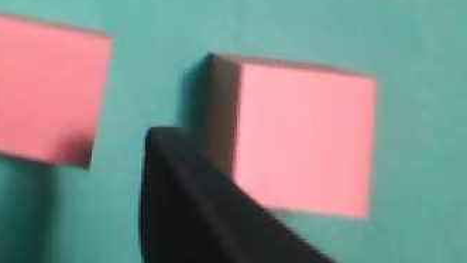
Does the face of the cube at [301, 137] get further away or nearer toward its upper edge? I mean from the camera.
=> nearer
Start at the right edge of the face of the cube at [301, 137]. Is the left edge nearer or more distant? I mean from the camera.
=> nearer
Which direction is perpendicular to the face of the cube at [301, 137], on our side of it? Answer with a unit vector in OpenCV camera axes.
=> x=0.24, y=0.16, z=-0.96
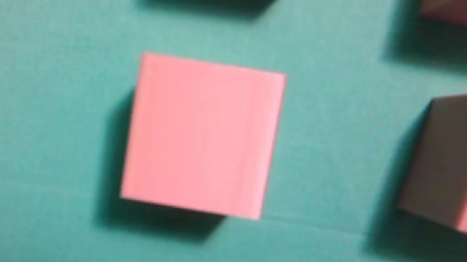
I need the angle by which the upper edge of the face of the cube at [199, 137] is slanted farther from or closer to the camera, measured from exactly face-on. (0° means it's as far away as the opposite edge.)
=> 1 deg closer
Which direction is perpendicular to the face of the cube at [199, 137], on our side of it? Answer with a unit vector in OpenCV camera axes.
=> x=0.08, y=0.00, z=-1.00
